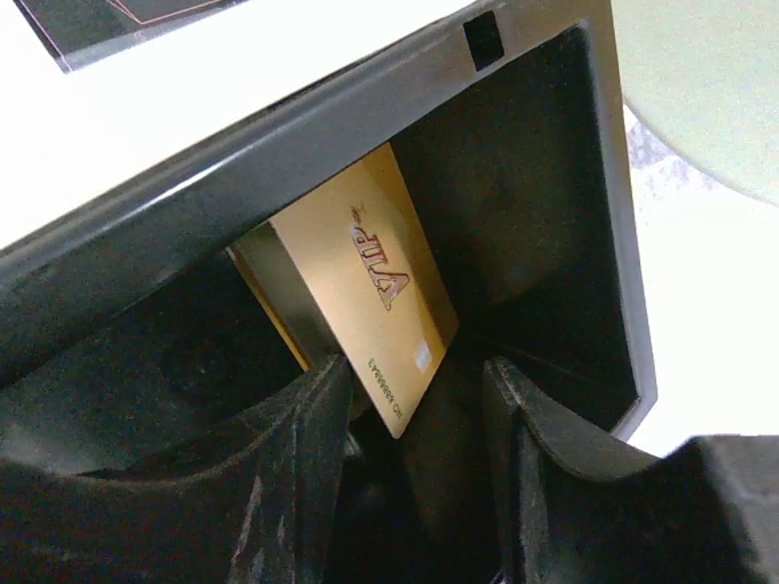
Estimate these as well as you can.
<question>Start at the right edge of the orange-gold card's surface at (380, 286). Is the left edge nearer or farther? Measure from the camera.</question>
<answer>nearer</answer>
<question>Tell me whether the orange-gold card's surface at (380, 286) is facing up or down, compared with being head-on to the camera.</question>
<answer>down</answer>
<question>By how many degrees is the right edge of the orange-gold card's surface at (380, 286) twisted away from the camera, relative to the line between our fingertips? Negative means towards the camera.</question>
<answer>55</answer>
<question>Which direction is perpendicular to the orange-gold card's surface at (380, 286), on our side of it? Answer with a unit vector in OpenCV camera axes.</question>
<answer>(0.77, 0.11, -0.63)</answer>
